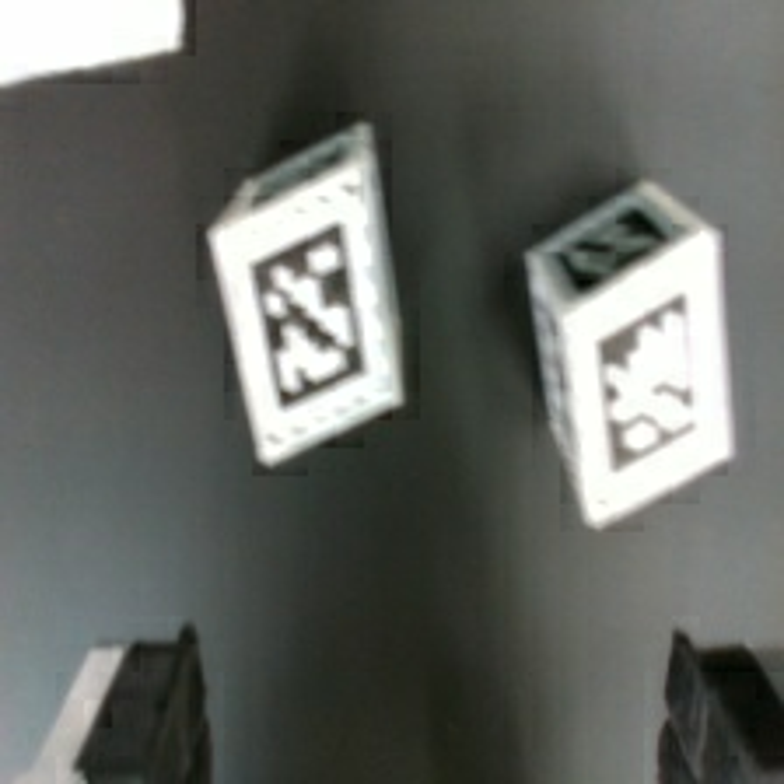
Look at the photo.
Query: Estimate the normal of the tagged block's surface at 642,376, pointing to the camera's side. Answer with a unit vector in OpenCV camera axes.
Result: [-0.01, 0.35, -0.94]
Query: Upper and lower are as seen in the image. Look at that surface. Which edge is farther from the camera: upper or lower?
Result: the lower edge
